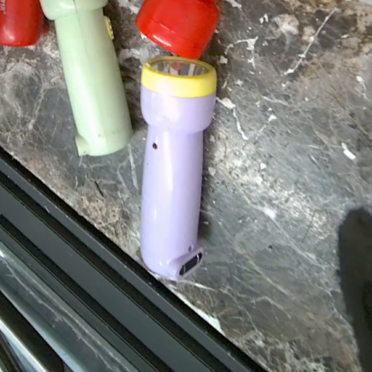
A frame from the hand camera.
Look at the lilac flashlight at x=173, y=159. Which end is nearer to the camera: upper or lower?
Upper.
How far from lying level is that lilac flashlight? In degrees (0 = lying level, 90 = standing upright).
8 deg.
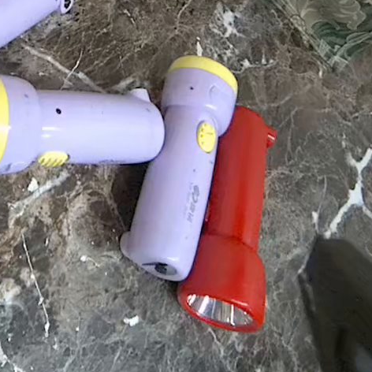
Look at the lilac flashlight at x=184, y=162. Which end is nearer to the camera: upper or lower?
Lower.
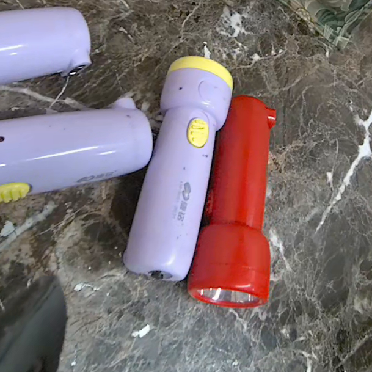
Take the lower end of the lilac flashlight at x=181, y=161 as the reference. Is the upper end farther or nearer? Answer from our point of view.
Farther.
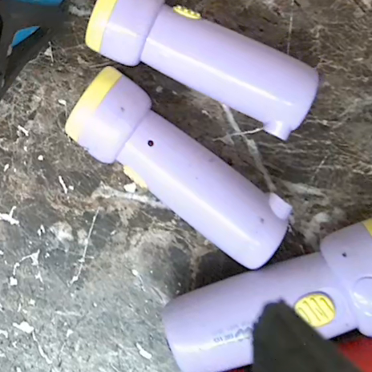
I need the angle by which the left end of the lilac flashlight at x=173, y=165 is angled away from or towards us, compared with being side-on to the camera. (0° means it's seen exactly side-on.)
Towards by 6 deg.
